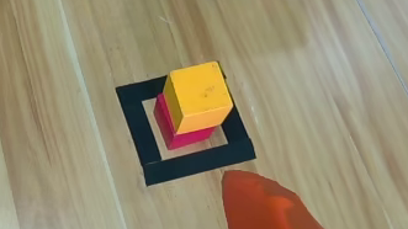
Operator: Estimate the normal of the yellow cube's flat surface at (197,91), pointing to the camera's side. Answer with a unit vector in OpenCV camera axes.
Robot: [0.17, -0.40, -0.90]
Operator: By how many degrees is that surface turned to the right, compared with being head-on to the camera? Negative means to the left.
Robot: 10
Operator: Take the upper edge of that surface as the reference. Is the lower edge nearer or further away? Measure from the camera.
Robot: Nearer
